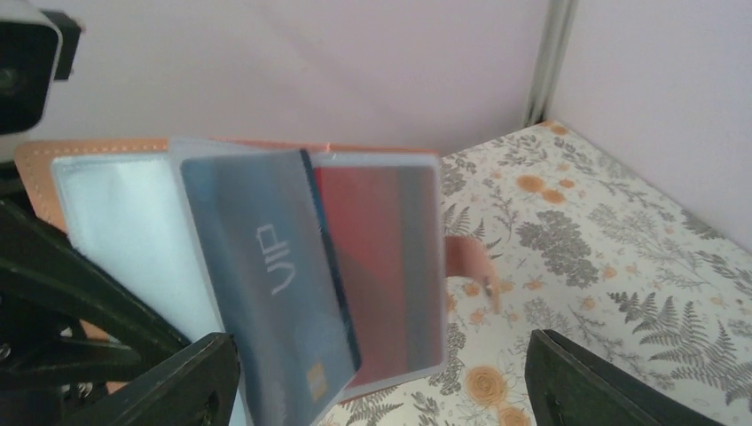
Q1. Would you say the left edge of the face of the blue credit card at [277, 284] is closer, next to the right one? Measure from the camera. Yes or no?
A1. yes

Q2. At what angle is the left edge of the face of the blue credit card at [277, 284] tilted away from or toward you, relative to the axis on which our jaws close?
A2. 44 degrees toward

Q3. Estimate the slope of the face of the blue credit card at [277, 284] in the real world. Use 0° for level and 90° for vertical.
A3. 61 degrees

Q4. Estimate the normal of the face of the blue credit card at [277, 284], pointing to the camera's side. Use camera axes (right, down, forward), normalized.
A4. [0.67, 0.00, -0.74]

